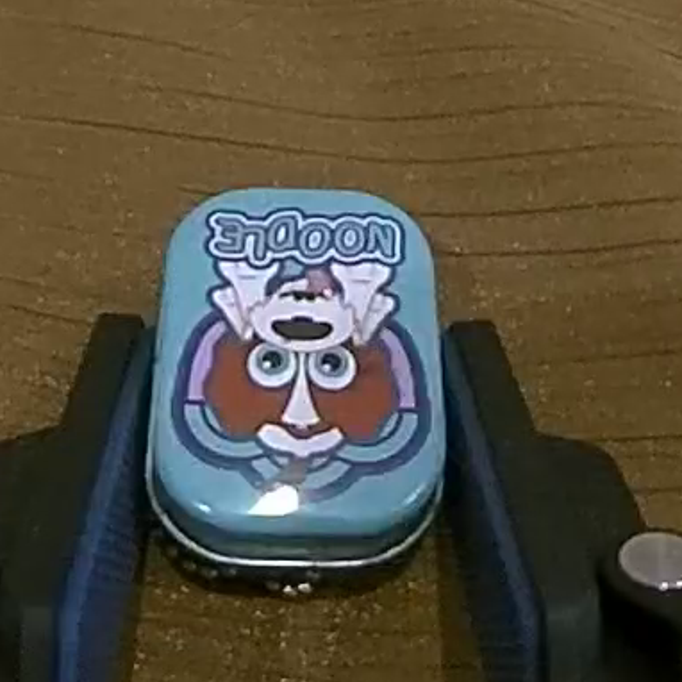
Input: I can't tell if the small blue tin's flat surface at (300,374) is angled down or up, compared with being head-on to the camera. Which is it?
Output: up
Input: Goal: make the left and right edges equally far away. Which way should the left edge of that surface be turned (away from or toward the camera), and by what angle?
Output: turn it away from the camera by 1 degree
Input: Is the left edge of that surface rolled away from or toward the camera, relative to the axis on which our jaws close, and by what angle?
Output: 0 degrees
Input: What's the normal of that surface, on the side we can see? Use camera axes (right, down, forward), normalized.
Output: (0.04, -0.38, -0.92)
